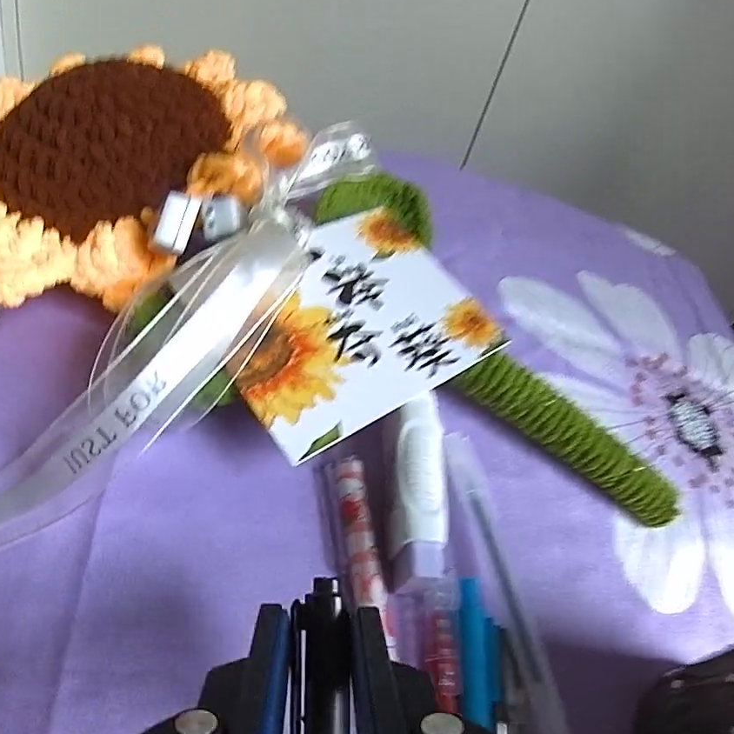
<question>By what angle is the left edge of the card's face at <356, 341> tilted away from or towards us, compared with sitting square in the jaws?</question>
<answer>10° towards</answer>
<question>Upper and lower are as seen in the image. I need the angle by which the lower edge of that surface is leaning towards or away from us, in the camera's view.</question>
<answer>37° towards</answer>
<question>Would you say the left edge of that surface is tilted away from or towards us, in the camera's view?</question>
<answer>towards</answer>
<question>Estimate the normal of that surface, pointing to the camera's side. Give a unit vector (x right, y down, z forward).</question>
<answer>[0.26, -0.54, -0.80]</answer>
